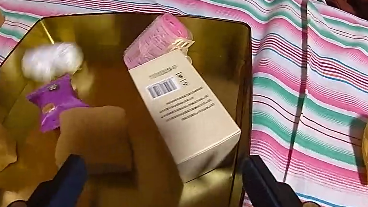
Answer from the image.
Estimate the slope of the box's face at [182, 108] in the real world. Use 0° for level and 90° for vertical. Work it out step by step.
Normal (right, down, forward): (-0.10, -0.54, -0.83)
Up: (-0.05, -0.56, -0.83)
Result: 3°

